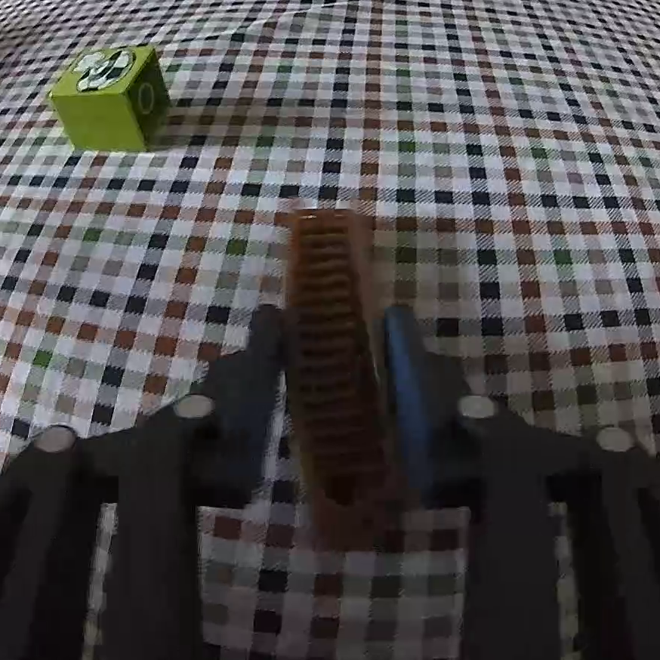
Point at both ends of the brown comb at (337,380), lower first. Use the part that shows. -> (357,548) and (319,209)
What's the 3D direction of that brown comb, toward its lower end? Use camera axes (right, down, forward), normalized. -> (0.10, 0.94, -0.31)
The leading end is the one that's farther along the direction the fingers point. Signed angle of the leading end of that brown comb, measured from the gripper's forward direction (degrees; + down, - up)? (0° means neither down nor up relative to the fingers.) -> -41
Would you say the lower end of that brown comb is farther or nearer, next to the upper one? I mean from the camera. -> nearer
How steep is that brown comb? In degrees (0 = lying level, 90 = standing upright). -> 5 degrees
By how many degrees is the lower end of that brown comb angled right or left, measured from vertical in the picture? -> 6 degrees right
